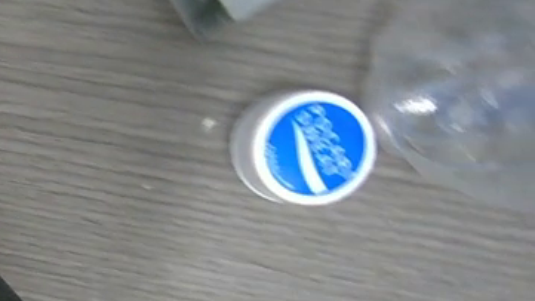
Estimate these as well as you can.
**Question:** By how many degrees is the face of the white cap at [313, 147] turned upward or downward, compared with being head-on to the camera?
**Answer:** down by 1°

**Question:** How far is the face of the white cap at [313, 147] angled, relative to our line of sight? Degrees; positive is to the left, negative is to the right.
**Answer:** -23

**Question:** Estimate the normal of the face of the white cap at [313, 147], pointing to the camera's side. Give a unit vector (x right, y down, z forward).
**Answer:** x=0.34, y=0.02, z=-0.94

